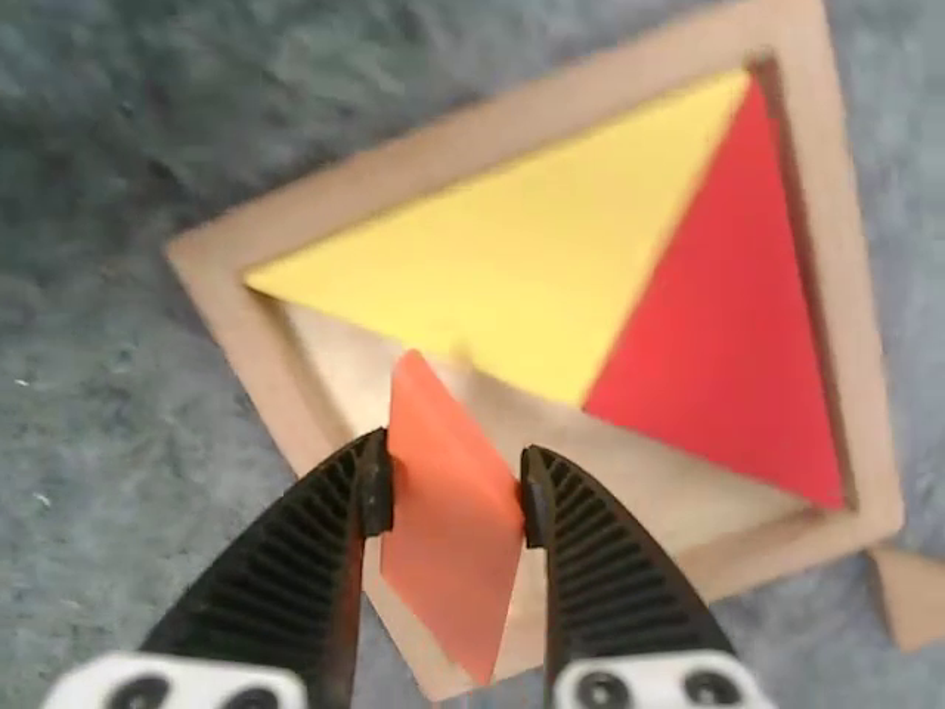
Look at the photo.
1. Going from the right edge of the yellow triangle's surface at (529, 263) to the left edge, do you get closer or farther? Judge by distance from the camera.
closer
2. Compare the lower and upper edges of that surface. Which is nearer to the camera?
upper
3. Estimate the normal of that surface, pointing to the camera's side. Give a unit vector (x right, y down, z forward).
(0.12, 0.37, -0.92)
